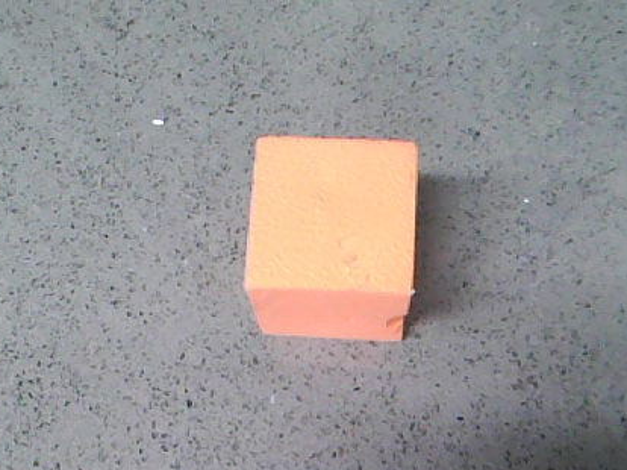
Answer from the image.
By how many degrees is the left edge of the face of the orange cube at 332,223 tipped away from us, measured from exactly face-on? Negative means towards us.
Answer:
2
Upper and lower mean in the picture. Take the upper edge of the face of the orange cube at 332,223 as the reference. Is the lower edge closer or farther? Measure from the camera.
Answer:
closer
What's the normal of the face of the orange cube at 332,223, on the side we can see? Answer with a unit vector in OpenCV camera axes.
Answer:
[-0.06, -0.40, -0.91]
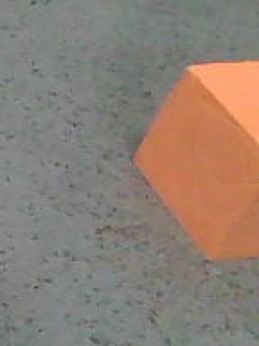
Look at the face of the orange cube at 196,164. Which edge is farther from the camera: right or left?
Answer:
the left edge
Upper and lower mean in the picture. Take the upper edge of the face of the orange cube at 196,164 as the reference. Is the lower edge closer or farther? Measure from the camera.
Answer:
farther
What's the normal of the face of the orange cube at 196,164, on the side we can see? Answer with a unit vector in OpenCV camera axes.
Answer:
[-0.80, 0.14, -0.59]
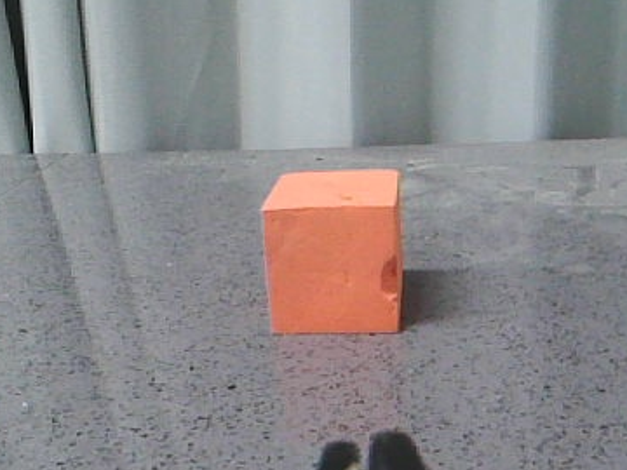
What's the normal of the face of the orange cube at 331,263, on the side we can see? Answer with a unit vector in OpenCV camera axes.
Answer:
[-0.14, 0.32, -0.94]
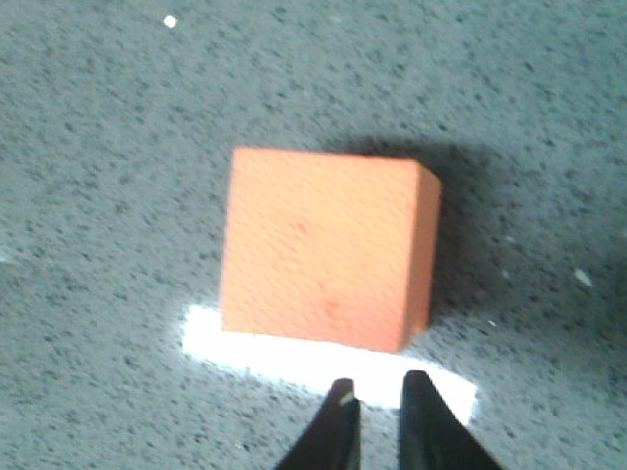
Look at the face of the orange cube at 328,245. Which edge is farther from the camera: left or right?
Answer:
the left edge
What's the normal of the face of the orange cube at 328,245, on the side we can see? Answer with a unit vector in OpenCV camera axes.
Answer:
[-0.32, -0.03, -0.95]
